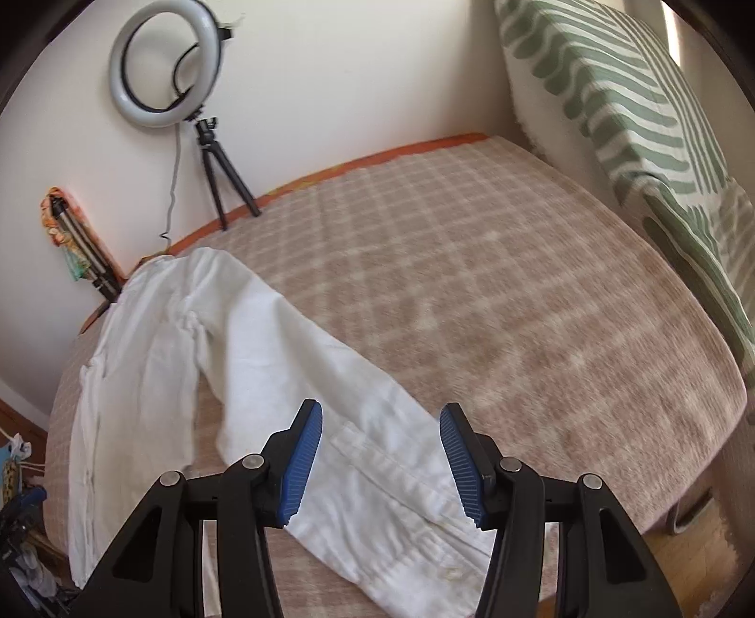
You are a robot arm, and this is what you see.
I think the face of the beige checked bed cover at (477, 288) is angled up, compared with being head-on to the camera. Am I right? Yes.
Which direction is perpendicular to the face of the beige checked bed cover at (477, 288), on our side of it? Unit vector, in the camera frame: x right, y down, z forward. x=-0.24, y=-0.62, z=-0.74
